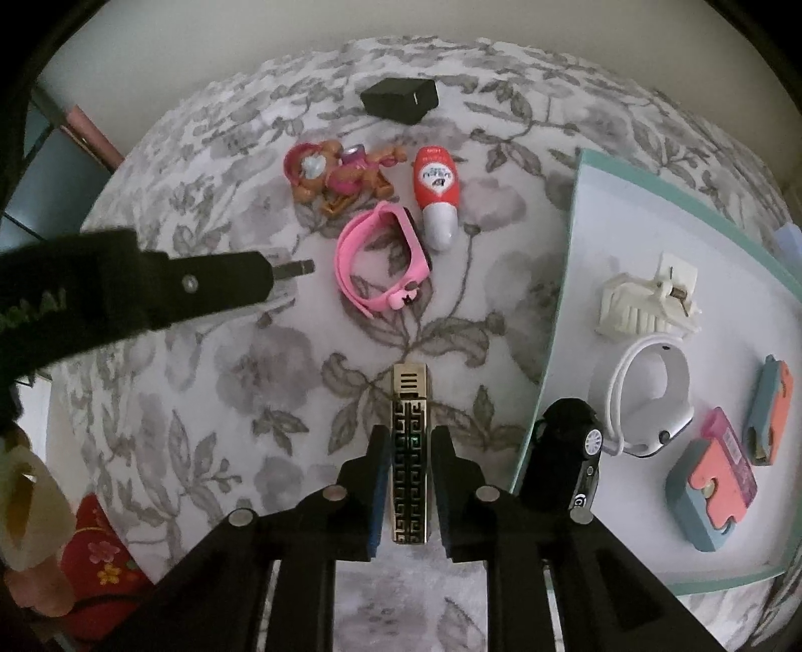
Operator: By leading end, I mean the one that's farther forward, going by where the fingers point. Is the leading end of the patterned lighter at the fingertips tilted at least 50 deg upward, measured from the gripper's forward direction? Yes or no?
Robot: Yes.
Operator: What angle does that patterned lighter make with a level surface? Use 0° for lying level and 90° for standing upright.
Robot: 1 deg.
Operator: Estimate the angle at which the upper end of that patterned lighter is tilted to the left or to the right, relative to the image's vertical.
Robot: 0 deg.
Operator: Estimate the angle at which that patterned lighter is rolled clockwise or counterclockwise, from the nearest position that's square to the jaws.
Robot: 0 deg.
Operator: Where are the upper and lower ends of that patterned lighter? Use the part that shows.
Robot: (410, 362) and (409, 543)
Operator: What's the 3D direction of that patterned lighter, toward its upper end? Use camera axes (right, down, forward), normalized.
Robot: [0.01, -0.95, 0.30]
